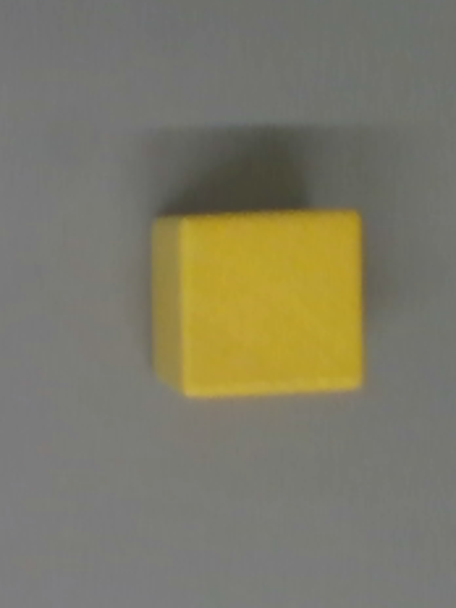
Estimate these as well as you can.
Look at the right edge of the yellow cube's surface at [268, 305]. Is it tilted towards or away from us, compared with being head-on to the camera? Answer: away
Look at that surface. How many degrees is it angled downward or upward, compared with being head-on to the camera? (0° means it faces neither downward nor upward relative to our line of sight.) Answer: down by 2 degrees
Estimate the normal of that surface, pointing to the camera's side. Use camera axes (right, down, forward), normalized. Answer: x=0.21, y=0.03, z=-0.98
